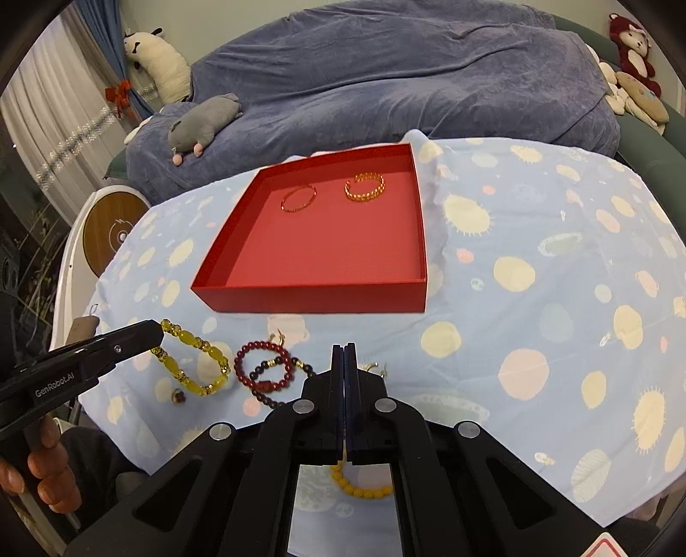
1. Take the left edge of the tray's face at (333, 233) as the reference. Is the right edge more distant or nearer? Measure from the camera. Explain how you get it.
Normal (right, down, forward): [-0.25, -0.58, -0.78]
Result: Nearer.
